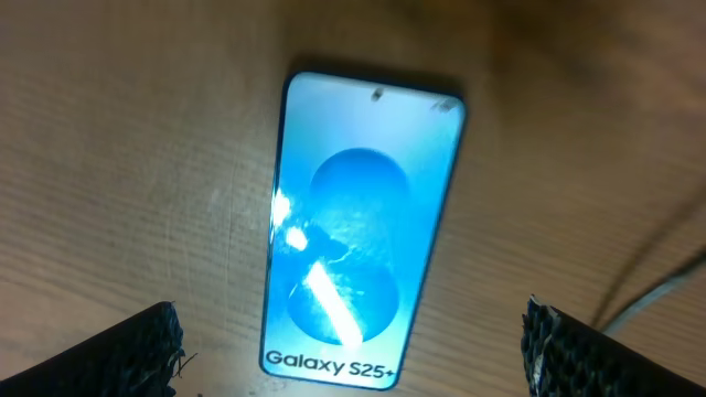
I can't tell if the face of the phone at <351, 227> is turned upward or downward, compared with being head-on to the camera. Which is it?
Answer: downward
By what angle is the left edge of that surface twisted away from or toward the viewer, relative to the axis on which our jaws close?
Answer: 0 degrees
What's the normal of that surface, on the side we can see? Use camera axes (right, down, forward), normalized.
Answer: [-0.01, 0.33, -0.95]
